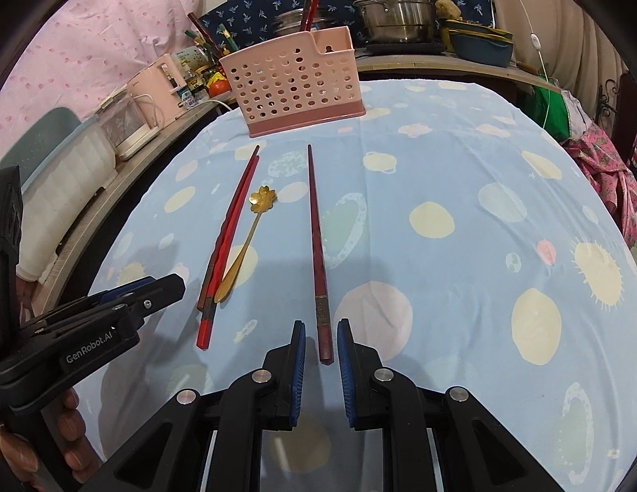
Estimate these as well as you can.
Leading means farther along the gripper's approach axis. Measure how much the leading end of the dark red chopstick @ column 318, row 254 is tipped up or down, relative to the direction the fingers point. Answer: 39 degrees up
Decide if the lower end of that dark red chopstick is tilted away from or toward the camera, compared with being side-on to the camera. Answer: Toward
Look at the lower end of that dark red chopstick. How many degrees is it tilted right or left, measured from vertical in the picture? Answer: 5 degrees right
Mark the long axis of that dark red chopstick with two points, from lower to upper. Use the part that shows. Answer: column 327, row 364 and column 308, row 145
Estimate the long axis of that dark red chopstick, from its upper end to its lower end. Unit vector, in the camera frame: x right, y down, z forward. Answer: x=0.07, y=0.75, z=-0.66
